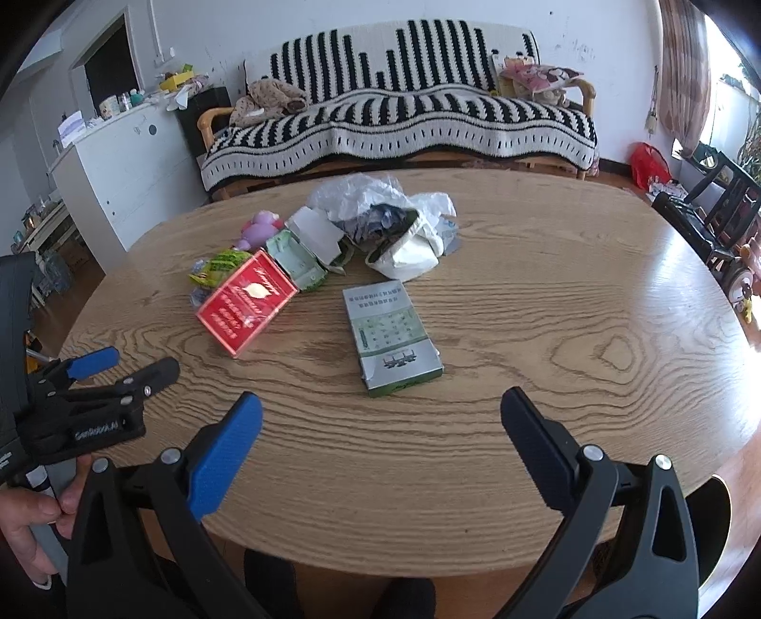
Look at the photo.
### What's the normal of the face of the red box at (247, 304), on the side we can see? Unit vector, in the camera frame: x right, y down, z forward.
(0.53, -0.05, -0.85)

